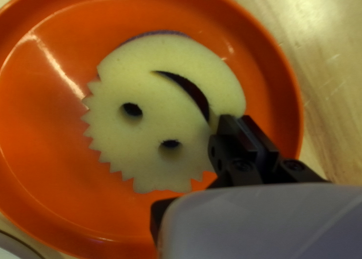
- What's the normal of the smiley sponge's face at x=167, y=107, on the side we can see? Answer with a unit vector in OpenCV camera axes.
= [0.00, 0.49, -0.87]
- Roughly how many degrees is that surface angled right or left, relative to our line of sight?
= 2° left.
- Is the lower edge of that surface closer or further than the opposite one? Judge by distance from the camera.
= Further.
